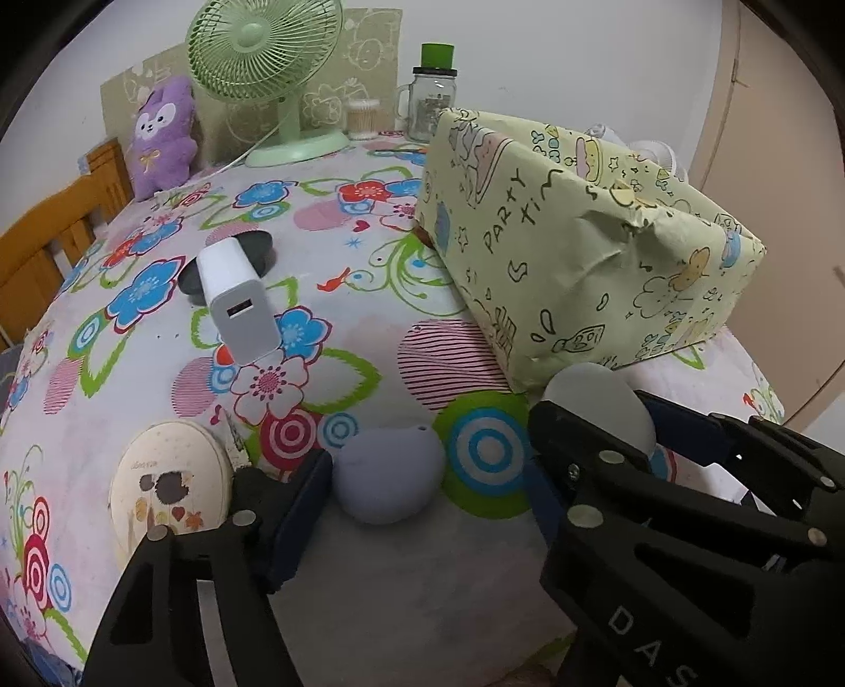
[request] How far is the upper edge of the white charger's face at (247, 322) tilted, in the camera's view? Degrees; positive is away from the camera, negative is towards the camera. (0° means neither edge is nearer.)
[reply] -33
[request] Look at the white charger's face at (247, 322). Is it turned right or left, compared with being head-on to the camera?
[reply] right
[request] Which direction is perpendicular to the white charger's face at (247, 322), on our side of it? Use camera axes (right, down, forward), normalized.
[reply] (0.62, 0.58, -0.52)
